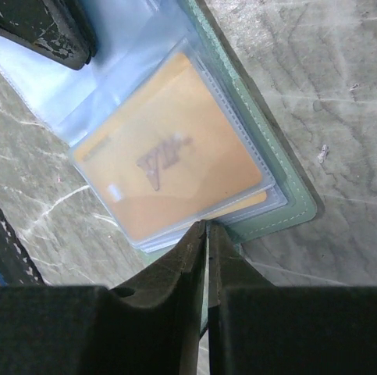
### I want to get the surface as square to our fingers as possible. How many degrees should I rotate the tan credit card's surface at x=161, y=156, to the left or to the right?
Turn it right by 26 degrees

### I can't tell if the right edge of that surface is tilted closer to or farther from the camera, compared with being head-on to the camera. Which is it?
Closer

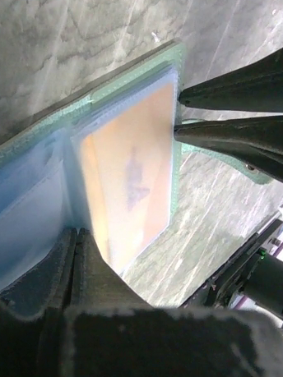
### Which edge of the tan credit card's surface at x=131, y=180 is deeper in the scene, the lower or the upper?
Lower

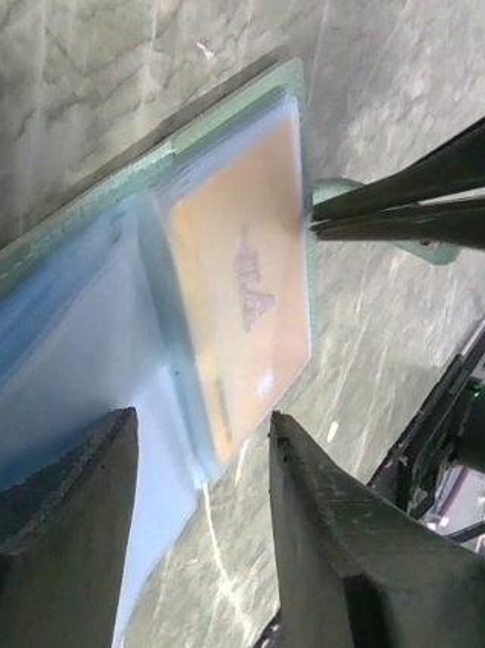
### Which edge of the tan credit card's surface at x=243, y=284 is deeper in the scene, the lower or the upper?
Lower

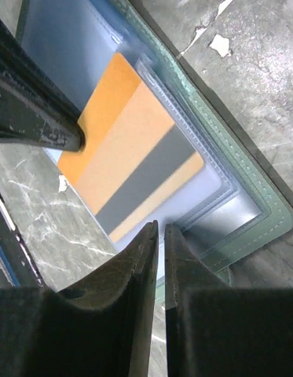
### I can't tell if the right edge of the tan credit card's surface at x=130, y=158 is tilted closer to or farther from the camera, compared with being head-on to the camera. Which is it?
Closer

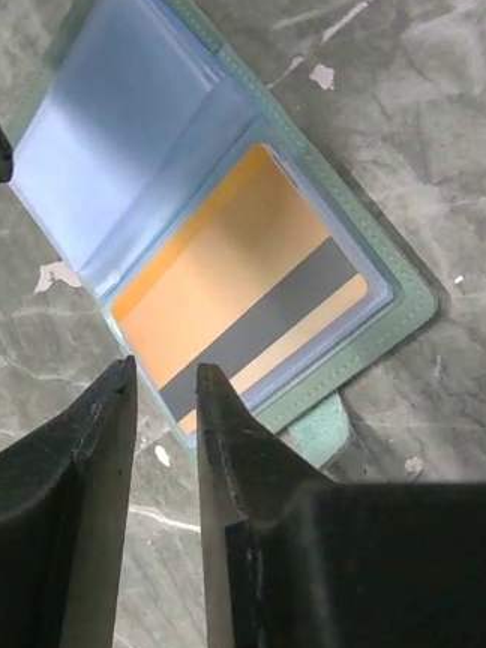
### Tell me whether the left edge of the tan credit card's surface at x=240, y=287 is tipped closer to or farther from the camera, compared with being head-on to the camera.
Farther

